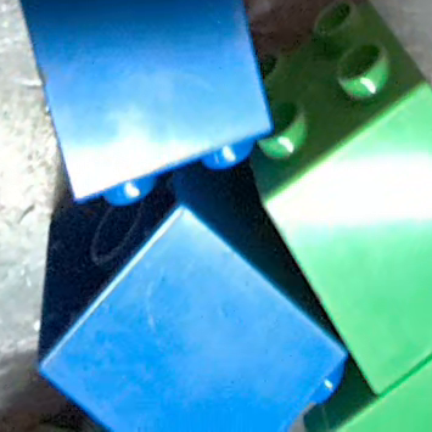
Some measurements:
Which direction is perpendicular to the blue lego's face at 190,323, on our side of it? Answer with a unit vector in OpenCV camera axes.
[0.14, 0.56, -0.81]

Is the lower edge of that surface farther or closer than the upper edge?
farther

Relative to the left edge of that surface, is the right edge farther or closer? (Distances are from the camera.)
farther

